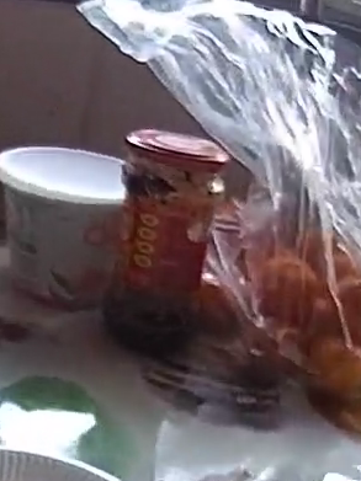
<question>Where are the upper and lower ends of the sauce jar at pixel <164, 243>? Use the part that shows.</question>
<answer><183, 133> and <142, 352></answer>
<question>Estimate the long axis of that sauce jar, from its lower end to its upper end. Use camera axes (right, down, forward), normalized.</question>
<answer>x=0.20, y=-0.92, z=-0.33</answer>
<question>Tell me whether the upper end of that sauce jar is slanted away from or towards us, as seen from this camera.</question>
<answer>towards us</answer>
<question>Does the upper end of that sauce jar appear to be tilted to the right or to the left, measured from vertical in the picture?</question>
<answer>to the right</answer>
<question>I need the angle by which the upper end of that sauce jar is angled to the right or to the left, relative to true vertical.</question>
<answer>to the right by 1 degree</answer>
